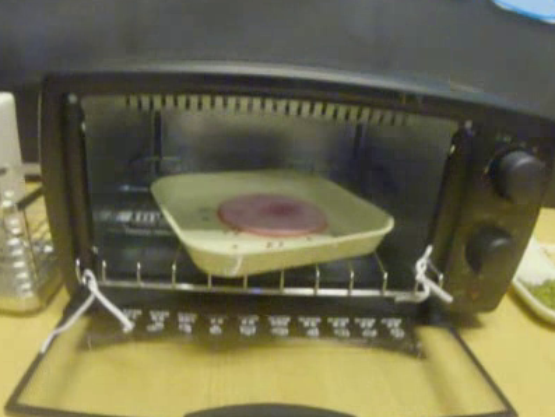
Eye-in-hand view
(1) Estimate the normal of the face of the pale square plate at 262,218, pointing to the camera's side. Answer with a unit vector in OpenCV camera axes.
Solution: x=0.03, y=-0.87, z=-0.49
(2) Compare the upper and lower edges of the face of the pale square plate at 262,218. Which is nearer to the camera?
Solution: the lower edge
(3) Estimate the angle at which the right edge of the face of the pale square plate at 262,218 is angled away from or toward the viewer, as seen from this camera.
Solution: away from the viewer by 2 degrees
